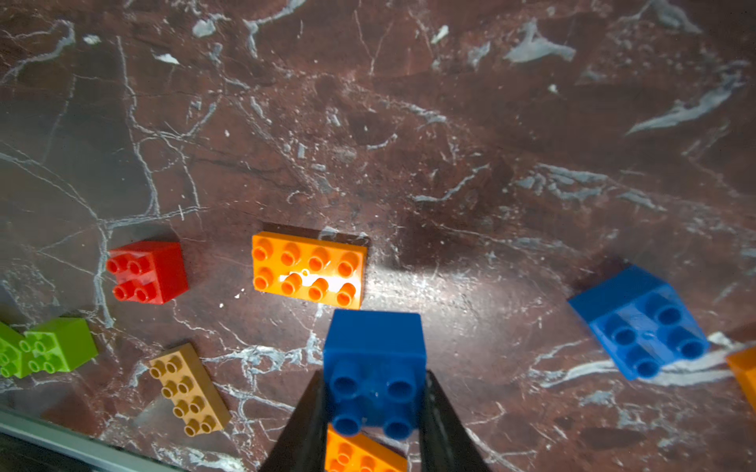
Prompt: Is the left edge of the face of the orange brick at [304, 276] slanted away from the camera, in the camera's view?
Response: Yes

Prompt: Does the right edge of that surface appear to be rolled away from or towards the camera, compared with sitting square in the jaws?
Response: Towards the camera

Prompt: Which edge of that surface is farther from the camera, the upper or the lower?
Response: The lower edge

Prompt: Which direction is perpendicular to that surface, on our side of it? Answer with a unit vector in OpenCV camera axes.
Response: (-0.19, 0.26, -0.95)

